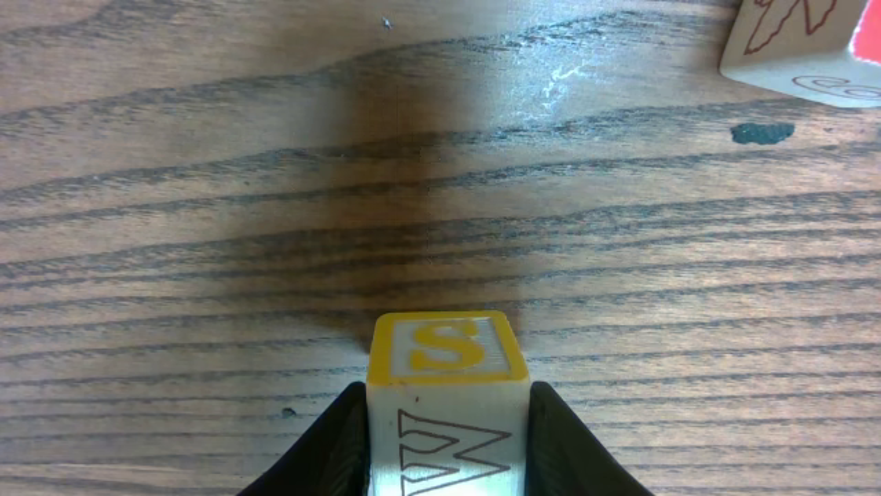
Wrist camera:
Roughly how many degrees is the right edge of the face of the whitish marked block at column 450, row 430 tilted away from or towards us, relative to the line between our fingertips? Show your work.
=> Normal (right, down, forward): [0.04, 0.21, -0.98]
Line between the fingertips: [1.00, 0.01, 0.00]
Result: 3 degrees away
